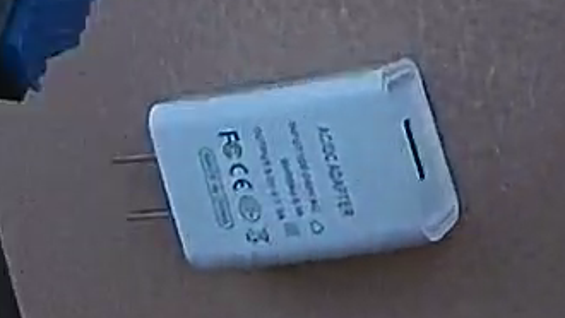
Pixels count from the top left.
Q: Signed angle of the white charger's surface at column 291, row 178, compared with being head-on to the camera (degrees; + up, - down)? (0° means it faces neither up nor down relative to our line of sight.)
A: -15
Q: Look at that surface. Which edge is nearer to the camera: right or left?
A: Right
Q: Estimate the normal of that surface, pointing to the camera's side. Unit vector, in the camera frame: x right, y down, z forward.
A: (-0.36, 0.22, -0.91)
